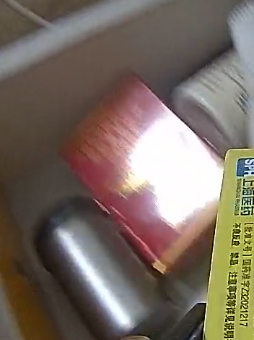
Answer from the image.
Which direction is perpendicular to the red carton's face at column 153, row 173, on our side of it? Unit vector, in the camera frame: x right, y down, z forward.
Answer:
[-0.22, -0.48, -0.85]
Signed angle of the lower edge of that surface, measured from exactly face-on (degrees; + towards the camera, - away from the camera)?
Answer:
29
